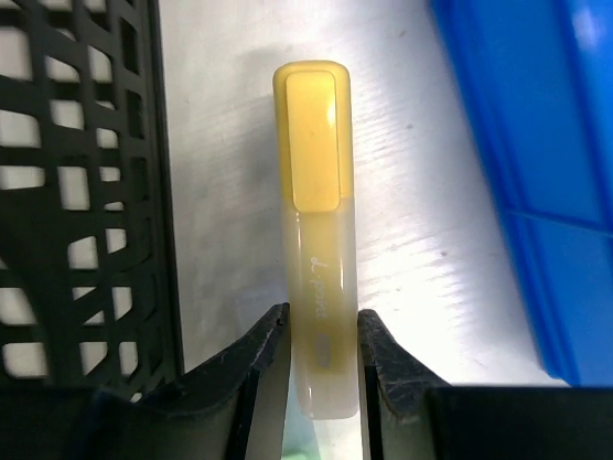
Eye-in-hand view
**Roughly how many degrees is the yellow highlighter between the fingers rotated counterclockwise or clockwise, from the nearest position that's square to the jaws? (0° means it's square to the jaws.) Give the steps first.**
Ends: upper 312,61; lower 326,419
Axis, lower to upper (right, down, forward): (-0.05, -0.97, -0.23)
Fingers: (0.06, -0.71, 0.70)
Result: 1 degree counterclockwise

